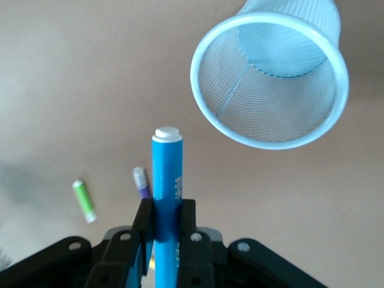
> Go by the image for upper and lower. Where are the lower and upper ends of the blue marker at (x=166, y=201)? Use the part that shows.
(x=167, y=287) and (x=166, y=127)
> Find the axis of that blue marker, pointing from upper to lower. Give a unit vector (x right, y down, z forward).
[-0.01, 0.96, 0.29]
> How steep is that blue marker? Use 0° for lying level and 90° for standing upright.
25 degrees
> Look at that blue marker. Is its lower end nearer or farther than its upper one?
Farther
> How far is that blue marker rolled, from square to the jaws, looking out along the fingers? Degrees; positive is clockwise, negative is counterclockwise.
1
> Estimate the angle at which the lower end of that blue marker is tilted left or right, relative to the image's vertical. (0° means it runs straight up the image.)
0 degrees
